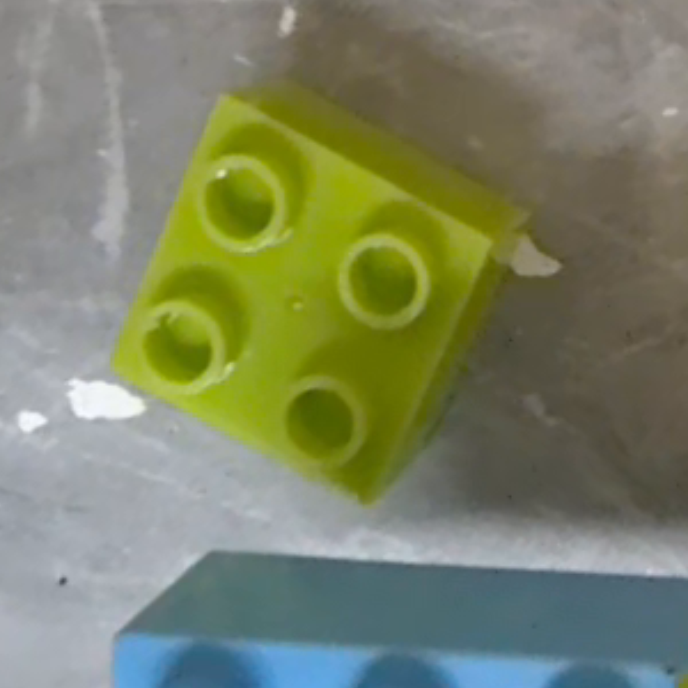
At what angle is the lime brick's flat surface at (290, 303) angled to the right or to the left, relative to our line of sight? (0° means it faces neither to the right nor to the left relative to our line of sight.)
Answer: Left by 20 degrees.
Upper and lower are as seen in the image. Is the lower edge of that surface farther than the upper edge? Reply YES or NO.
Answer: YES
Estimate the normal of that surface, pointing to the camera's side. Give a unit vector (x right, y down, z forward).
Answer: [-0.30, 0.24, -0.92]
